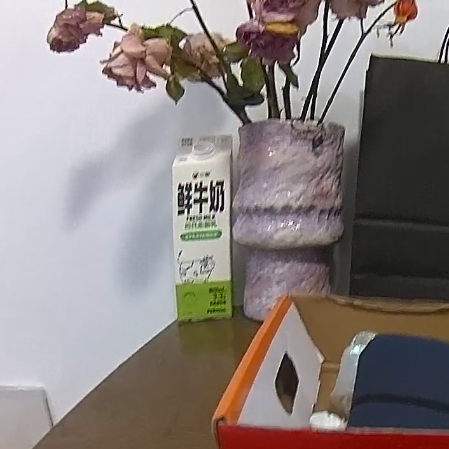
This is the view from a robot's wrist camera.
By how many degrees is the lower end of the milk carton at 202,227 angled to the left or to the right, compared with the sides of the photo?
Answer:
0°
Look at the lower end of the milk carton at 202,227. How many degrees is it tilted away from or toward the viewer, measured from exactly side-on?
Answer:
4° away from the viewer
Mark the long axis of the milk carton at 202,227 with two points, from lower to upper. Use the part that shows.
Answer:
205,319 and 204,136
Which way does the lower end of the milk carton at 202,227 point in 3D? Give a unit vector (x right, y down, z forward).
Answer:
(0.02, 1.00, 0.06)
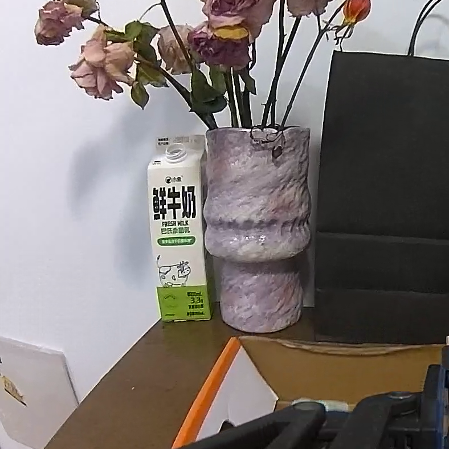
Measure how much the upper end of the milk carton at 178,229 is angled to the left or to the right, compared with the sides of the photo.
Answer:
4° to the left
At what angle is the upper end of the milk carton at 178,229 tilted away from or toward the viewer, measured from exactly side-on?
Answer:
11° toward the viewer
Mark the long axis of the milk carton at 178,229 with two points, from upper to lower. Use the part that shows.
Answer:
176,136 and 189,321
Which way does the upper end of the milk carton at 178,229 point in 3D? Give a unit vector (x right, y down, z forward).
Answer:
(-0.06, -0.98, -0.18)
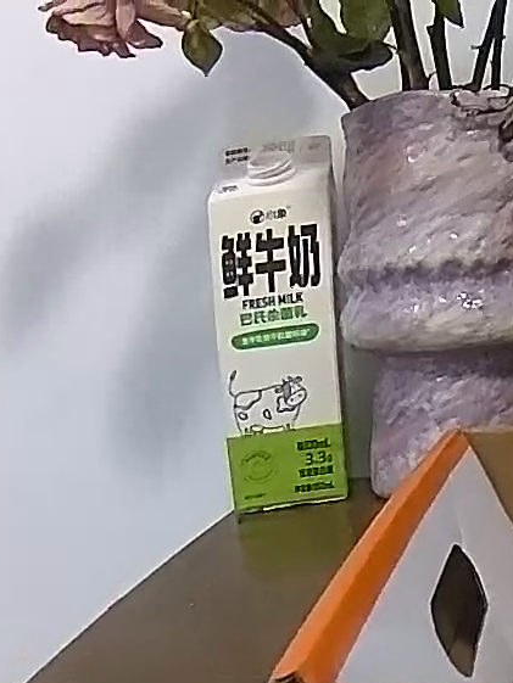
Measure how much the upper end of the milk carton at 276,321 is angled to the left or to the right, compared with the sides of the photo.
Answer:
3° to the left
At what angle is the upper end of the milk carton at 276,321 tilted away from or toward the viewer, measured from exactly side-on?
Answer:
1° toward the viewer
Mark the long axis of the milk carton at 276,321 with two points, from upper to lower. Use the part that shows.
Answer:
271,140 and 290,505
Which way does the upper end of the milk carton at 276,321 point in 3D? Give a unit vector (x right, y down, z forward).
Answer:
(-0.11, -0.99, -0.04)
